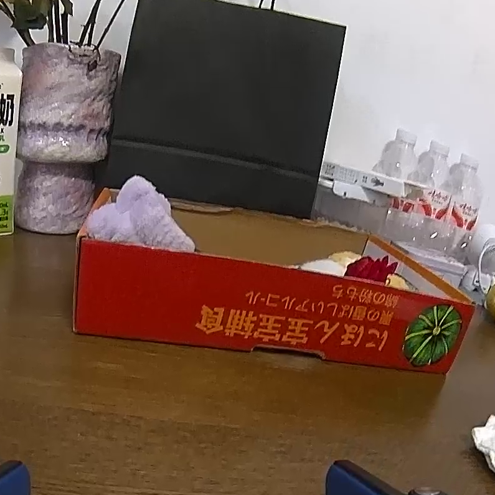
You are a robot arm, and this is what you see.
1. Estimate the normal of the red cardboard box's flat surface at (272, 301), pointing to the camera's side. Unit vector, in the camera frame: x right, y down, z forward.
(0.19, 0.31, -0.93)
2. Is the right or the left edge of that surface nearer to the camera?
the left edge
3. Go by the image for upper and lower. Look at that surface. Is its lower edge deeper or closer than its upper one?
deeper
